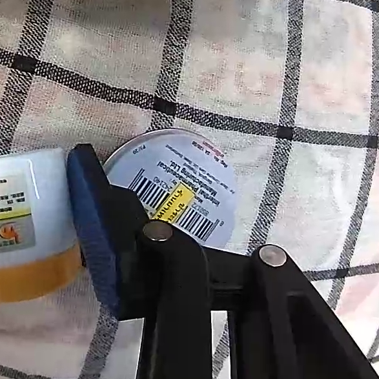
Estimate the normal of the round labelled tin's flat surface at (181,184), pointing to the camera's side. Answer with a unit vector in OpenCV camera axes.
(0.34, 0.18, -0.92)
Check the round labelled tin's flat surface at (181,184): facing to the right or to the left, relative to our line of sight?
to the right
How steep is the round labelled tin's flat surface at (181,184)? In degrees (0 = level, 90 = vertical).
1°
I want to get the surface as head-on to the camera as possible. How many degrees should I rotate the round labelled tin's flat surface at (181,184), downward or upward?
turn it upward by 10°
